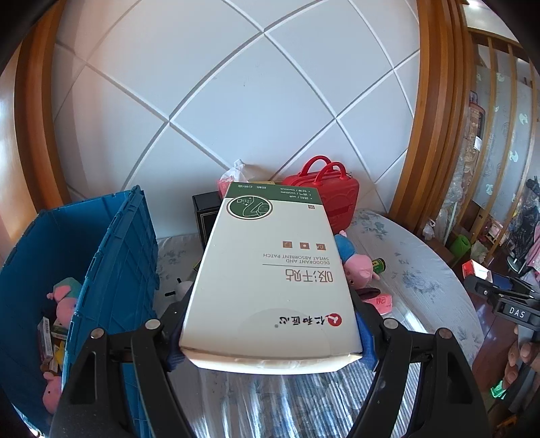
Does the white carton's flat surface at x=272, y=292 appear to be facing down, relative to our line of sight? No
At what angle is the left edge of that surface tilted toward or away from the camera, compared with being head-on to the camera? Toward by 3°
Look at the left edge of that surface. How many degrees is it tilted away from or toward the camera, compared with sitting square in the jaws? Toward by 1°
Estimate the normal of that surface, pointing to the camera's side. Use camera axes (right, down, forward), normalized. [0.04, -0.80, -0.60]
